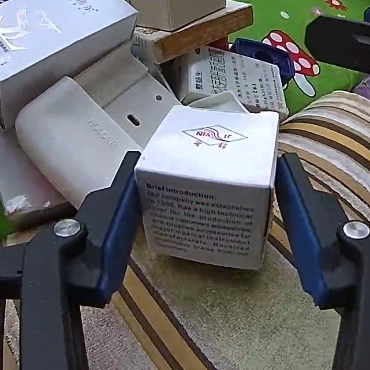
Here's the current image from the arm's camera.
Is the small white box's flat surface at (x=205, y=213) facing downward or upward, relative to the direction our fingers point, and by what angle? down by 8 degrees
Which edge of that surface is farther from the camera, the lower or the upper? lower
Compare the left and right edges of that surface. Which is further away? left
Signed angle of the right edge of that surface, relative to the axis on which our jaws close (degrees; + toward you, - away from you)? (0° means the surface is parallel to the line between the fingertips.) 11
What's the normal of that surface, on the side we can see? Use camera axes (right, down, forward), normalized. [-0.23, 0.66, -0.72]
